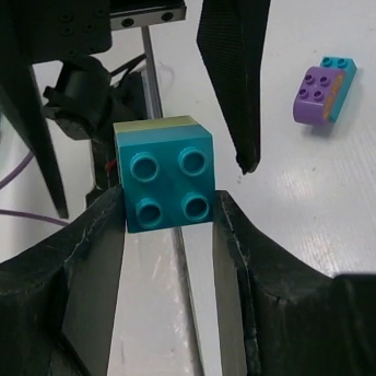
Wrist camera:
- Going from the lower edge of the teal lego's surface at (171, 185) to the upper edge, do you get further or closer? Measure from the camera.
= closer
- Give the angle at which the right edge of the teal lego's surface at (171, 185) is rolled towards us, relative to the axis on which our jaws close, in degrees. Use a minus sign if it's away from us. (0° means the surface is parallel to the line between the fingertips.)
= -13
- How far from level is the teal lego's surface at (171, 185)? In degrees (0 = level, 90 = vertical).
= 58 deg
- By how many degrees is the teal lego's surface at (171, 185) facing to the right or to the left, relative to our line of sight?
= right by 11 deg
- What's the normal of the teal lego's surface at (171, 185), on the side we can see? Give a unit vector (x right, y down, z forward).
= [0.22, 0.21, -0.95]
